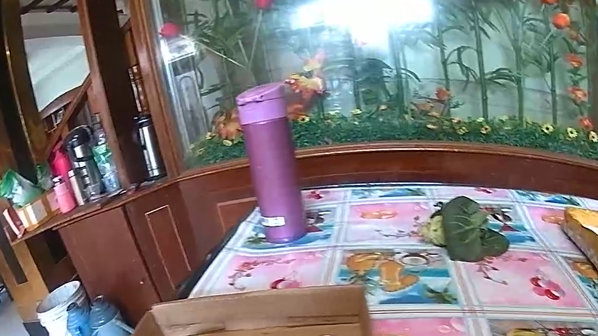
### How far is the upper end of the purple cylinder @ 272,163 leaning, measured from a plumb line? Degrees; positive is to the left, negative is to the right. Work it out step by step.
Ends: upper 259,85; lower 286,242
Axis, lower to upper (right, down, forward): [-0.14, -0.97, -0.19]
Up: [-0.15, -0.97, -0.19]
Result: 0

